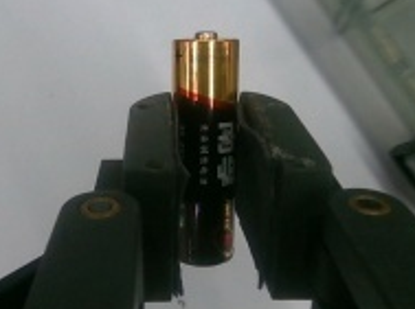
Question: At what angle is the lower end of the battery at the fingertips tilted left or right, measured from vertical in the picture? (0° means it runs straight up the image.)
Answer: right by 2°

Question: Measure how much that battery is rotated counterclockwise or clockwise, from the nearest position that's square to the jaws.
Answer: counterclockwise by 3°

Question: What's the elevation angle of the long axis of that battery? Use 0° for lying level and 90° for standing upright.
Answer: 12°

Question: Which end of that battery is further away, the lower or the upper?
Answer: lower

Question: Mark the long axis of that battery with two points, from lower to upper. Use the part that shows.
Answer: 213,264 and 205,31

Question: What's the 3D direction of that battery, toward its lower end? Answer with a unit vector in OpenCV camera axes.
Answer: x=0.03, y=0.98, z=0.18

